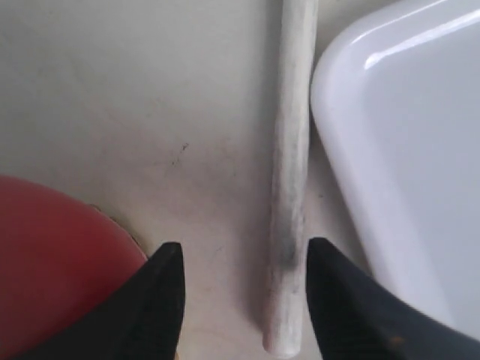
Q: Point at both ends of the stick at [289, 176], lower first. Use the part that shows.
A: [280, 357] and [300, 0]
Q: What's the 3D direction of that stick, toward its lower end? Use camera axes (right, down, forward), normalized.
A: (-0.07, 1.00, -0.06)
